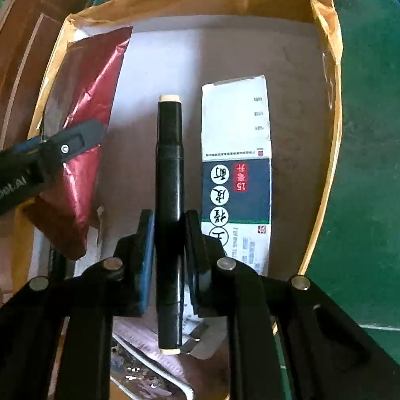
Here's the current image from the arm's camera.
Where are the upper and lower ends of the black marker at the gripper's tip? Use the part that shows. (168, 94) and (169, 354)
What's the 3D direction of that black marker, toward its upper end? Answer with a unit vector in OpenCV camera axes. (-0.03, -1.00, 0.08)
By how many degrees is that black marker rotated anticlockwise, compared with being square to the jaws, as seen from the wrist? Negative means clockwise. 0
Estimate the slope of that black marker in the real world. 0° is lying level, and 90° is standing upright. 5°
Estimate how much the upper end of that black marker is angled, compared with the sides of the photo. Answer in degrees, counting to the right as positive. 0
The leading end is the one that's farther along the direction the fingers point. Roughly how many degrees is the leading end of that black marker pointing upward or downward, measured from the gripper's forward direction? upward by 59°
